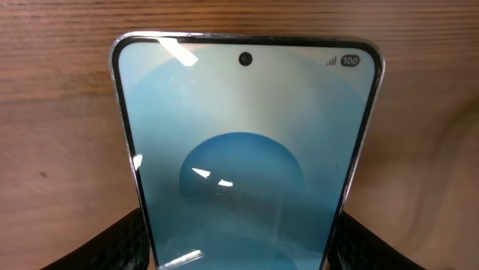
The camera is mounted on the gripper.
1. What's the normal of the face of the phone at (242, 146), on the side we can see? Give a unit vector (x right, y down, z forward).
[-0.03, 0.43, -0.90]
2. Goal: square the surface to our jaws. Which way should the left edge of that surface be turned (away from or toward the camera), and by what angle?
Turn it 1 degree toward the camera
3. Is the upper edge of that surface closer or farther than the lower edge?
Closer
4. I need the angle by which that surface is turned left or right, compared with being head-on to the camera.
1 degree left
